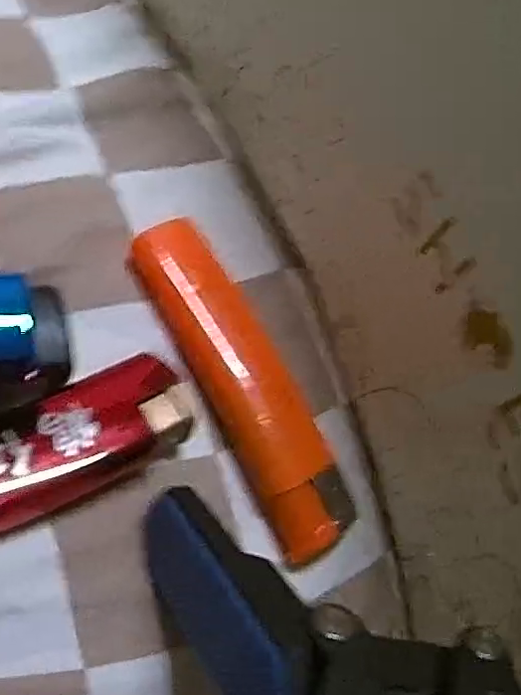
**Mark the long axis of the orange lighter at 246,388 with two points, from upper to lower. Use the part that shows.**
155,223 and 321,559

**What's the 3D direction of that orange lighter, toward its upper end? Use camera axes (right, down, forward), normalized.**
(-0.49, -0.85, 0.19)

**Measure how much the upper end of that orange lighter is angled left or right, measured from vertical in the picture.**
Left by 26 degrees.

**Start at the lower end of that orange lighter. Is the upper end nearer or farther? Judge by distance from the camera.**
Farther.

